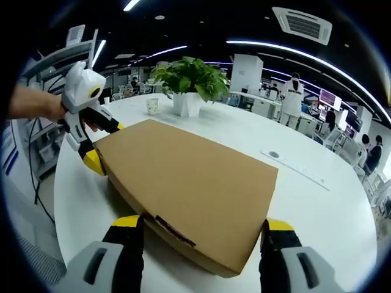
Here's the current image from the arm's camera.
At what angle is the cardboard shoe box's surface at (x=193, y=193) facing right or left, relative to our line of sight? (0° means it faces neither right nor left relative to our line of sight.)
right by 3 deg

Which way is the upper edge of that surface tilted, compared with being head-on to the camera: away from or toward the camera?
away

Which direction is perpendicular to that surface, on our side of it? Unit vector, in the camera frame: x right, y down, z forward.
(0.06, -0.87, -0.49)

